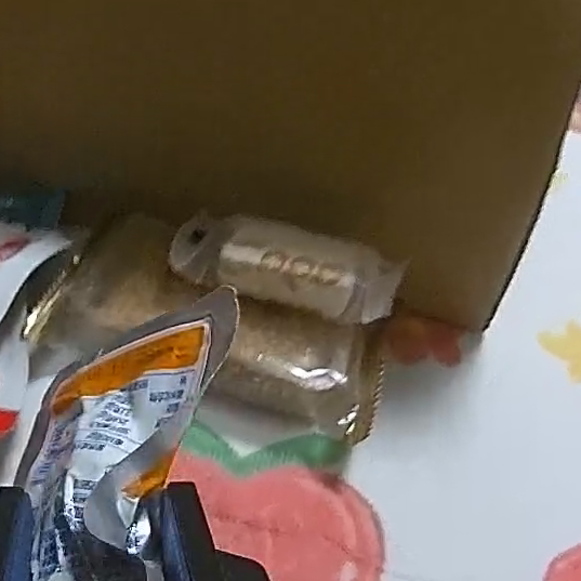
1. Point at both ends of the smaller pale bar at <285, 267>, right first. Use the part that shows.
<396, 300> and <172, 237>
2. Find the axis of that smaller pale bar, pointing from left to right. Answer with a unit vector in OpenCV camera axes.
x=0.95, y=0.27, z=-0.15
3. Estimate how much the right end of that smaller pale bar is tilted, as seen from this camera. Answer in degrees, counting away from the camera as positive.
-10
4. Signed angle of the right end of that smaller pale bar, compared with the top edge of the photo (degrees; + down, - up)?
16
